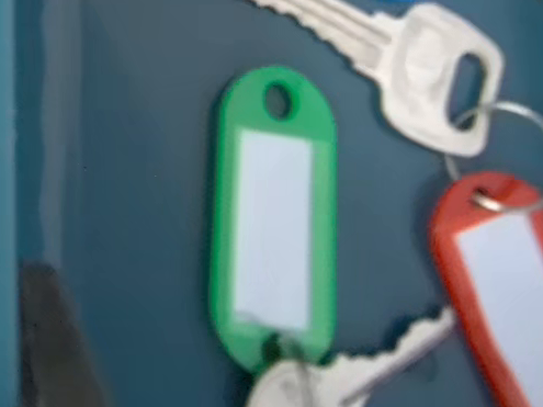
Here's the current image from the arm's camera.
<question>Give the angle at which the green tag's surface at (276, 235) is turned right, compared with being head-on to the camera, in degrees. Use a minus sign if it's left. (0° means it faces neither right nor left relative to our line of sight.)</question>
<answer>20</answer>
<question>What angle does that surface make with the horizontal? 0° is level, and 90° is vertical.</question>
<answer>3°</answer>
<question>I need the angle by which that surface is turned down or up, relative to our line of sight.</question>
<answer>down by 6°</answer>
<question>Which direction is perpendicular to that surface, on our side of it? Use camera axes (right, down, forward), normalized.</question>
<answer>x=0.33, y=0.07, z=-0.94</answer>
